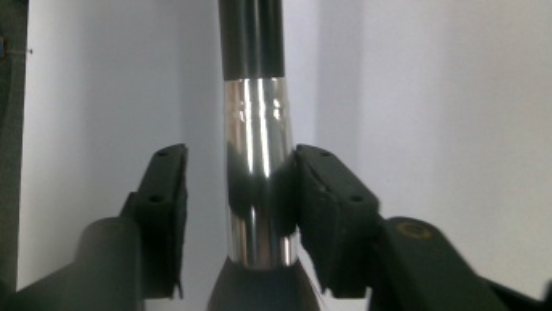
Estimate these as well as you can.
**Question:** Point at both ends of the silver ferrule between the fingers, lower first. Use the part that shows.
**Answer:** <263, 268> and <254, 78>

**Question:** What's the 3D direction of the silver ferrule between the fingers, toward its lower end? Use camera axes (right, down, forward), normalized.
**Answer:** [0.05, 1.00, 0.07]

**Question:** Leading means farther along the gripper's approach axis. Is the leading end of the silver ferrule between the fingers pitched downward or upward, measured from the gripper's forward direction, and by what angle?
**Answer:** upward by 75 degrees

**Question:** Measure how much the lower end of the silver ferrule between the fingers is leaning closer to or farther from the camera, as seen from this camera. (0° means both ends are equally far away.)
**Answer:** farther from the camera by 7 degrees

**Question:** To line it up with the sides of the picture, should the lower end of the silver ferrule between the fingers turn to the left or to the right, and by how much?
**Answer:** turn it to the left by 3 degrees

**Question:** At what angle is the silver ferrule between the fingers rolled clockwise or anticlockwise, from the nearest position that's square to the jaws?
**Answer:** anticlockwise by 4 degrees

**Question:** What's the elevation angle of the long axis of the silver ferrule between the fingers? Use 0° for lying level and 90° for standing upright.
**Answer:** 2 degrees

